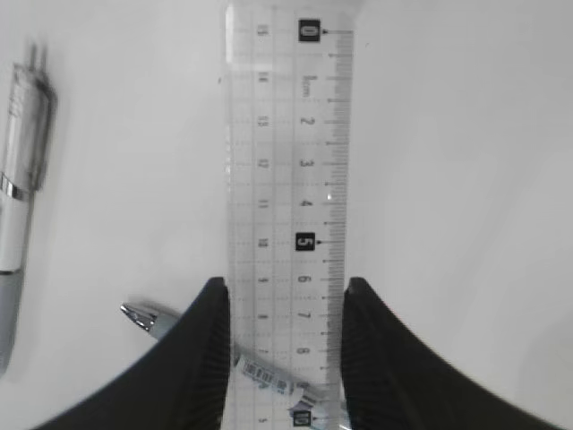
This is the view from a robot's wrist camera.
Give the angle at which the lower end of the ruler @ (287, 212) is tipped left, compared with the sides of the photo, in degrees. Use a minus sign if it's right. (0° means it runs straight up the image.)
2
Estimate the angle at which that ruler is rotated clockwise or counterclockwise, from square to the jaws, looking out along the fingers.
Clockwise by 2 degrees
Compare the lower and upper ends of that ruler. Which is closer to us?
The upper end
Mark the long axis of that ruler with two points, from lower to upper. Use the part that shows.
(278, 429) and (295, 3)
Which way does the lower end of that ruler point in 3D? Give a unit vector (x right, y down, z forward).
x=-0.04, y=0.96, z=0.26
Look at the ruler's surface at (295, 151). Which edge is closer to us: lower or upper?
The upper edge
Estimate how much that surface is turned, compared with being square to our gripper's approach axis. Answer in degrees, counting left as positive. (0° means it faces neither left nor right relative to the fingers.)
-2
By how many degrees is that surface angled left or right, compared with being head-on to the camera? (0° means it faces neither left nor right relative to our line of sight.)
Right by 4 degrees
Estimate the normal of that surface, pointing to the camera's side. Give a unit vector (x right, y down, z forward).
x=0.05, y=0.30, z=-0.95
